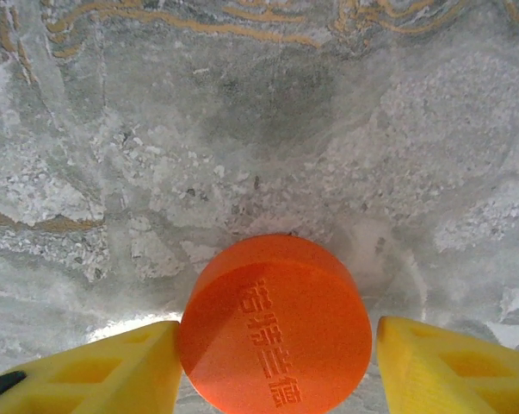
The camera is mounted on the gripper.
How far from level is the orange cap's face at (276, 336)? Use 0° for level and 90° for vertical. 1°
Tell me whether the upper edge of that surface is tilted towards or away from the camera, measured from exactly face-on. Towards
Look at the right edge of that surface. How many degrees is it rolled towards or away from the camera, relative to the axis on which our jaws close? 1° away
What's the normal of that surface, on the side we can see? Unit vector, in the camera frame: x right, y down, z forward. (-0.04, 0.28, -0.96)
